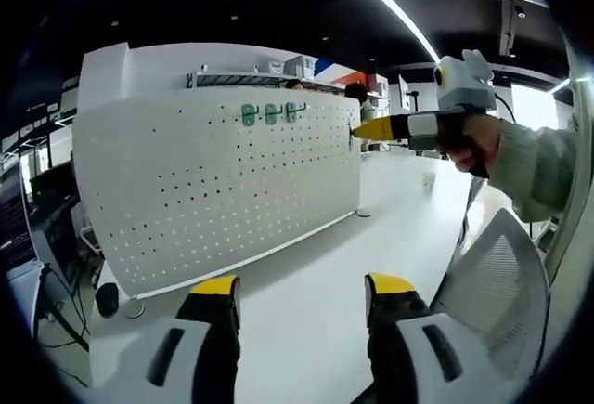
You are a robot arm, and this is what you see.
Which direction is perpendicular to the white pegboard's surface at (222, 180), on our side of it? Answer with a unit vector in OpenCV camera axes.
[0.62, 0.26, -0.74]

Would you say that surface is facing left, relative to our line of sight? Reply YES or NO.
NO

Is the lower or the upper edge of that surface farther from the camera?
The lower edge

